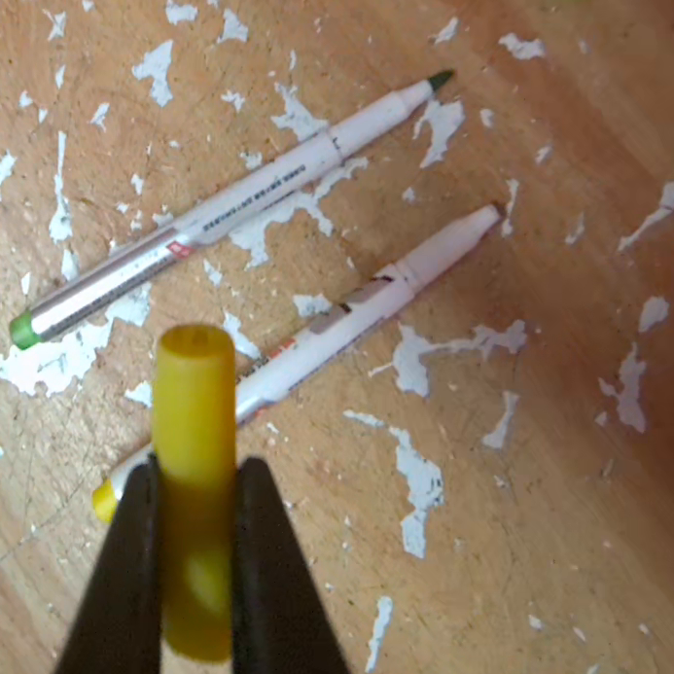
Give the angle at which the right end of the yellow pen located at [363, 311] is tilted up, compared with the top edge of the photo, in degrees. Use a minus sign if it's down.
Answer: 37
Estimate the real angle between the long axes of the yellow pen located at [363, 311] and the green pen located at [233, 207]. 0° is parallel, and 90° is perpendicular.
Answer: 7 degrees.
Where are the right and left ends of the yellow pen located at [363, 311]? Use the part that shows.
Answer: [498, 208] and [231, 412]
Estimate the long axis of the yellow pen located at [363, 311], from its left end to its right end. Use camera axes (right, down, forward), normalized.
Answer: [0.81, -0.58, -0.01]
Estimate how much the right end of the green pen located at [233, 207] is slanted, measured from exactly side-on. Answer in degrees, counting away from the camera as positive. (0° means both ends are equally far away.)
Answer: -5
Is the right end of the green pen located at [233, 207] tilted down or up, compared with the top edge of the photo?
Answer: Up.
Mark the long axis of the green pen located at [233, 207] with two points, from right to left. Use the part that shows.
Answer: [452, 75] and [12, 339]
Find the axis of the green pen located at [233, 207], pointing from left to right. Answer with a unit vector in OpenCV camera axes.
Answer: [0.88, -0.48, -0.03]
